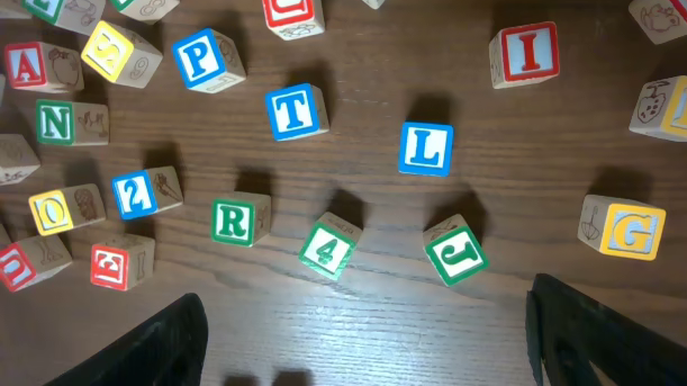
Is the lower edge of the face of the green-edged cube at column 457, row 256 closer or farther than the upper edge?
farther
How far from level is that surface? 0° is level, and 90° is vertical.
1°
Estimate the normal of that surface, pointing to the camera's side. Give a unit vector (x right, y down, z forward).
[-0.20, 0.17, -0.96]
